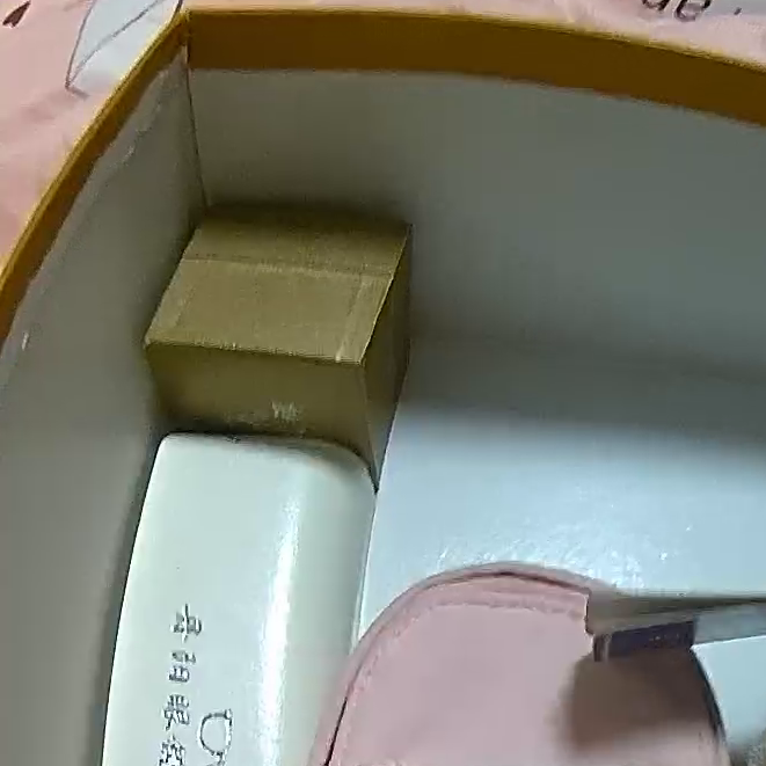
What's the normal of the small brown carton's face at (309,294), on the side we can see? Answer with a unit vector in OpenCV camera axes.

x=-0.03, y=-0.54, z=-0.84

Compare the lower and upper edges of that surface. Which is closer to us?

Lower

